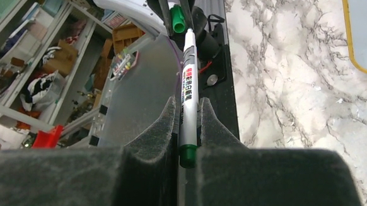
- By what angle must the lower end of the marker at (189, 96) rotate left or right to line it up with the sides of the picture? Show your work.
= Ends: lower (187, 167); upper (191, 28)
Result: turn it 1° right
